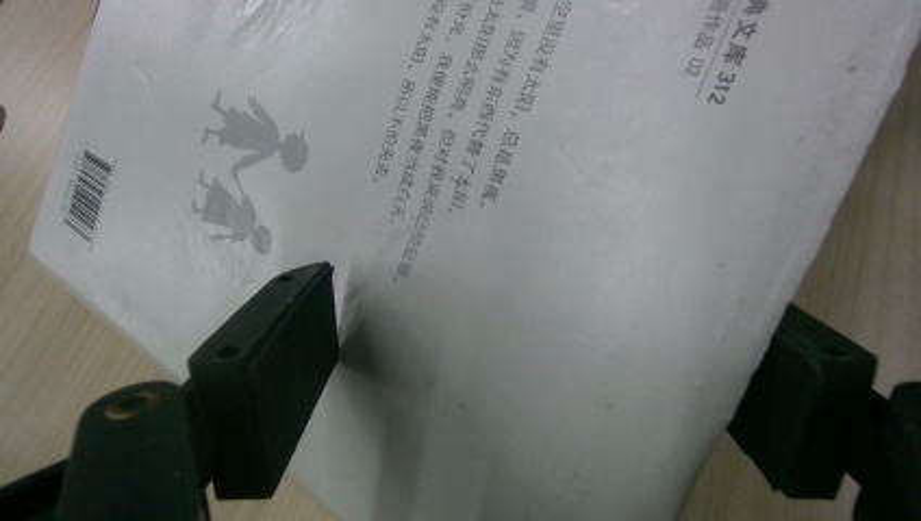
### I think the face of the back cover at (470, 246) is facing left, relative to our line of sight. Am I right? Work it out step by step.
Normal (right, down, forward): (-0.48, -0.07, -0.87)
Result: yes

